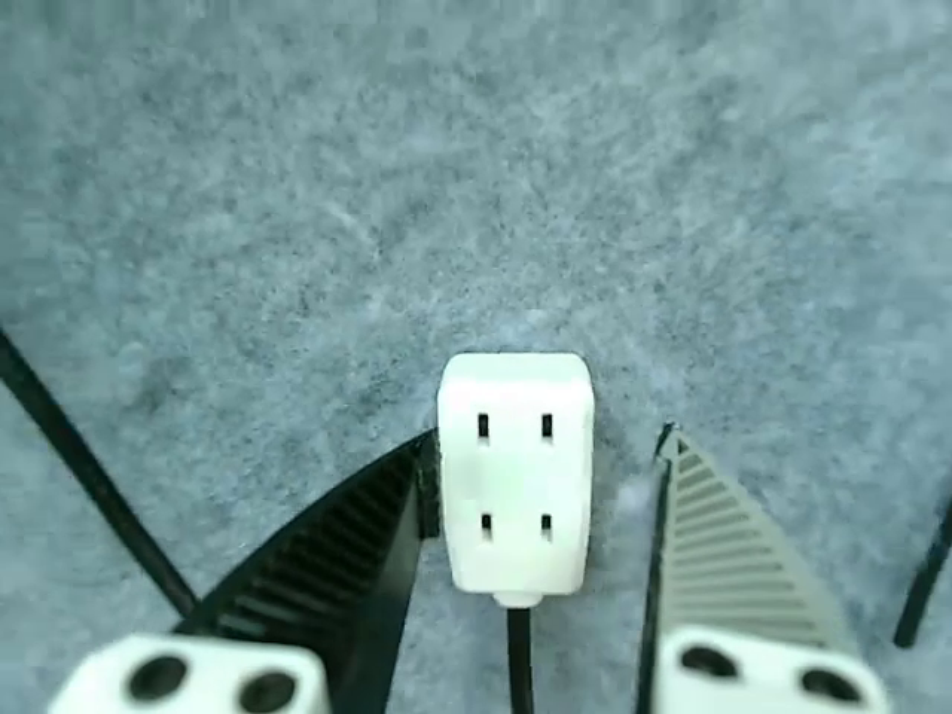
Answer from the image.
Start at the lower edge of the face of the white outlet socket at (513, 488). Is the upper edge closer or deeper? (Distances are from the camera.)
closer
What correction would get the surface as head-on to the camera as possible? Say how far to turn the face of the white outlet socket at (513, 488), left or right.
0°
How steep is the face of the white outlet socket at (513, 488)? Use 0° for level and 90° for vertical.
2°
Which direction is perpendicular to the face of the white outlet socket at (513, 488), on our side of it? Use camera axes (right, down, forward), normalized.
(-0.05, 0.34, -0.94)
